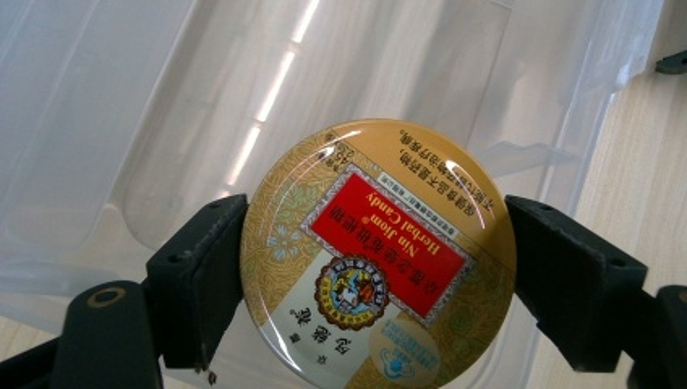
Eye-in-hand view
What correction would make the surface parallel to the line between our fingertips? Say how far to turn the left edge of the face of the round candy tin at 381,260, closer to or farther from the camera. turn it farther from the camera by 2°
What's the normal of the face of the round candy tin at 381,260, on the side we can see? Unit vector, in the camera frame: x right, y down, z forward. x=0.04, y=-0.06, z=-1.00
